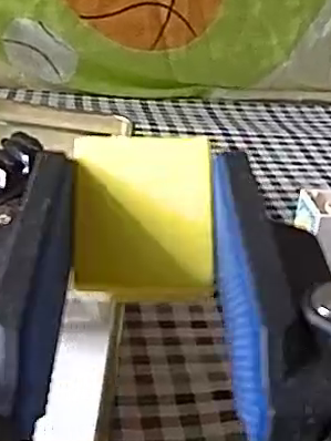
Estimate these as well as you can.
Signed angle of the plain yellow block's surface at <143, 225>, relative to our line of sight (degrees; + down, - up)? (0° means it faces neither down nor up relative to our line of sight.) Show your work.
Normal (right, down, forward): (-0.04, 0.02, -1.00)
Result: 2

